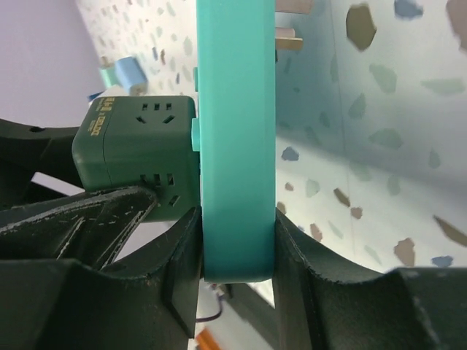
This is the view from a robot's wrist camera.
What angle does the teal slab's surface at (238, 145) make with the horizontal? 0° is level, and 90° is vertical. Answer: 61°
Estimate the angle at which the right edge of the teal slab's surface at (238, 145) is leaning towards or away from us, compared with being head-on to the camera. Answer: 0°
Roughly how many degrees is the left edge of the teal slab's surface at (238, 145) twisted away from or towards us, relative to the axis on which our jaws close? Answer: 1° towards
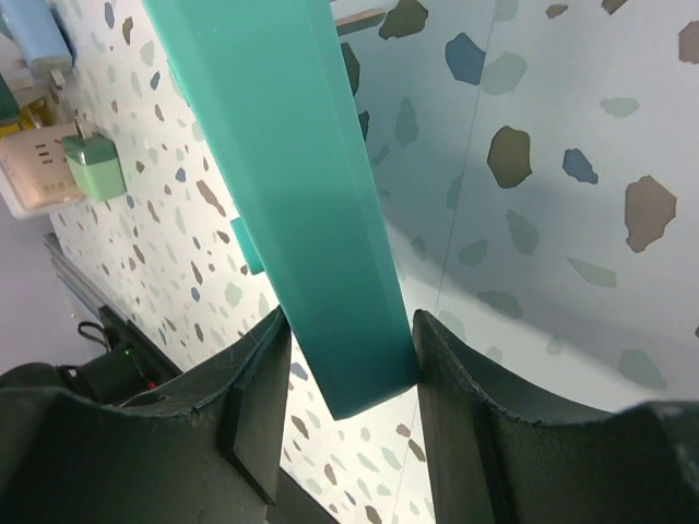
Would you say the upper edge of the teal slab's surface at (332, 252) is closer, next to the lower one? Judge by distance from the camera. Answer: yes
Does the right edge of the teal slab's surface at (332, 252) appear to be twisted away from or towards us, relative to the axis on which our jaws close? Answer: away
